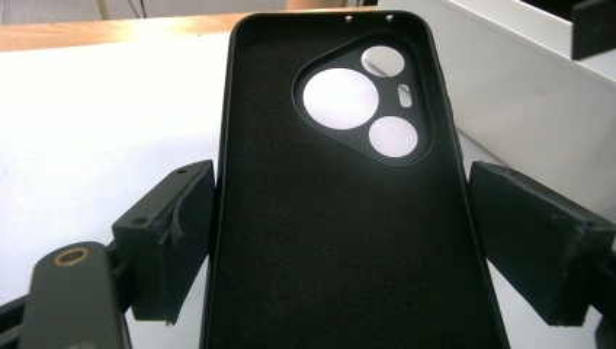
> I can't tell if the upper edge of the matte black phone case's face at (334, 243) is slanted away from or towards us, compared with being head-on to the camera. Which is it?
Away
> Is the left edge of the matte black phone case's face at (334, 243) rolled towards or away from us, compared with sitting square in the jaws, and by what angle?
Towards by 1°
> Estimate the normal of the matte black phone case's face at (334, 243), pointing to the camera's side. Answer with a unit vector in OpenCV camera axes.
x=0.02, y=-0.43, z=-0.90
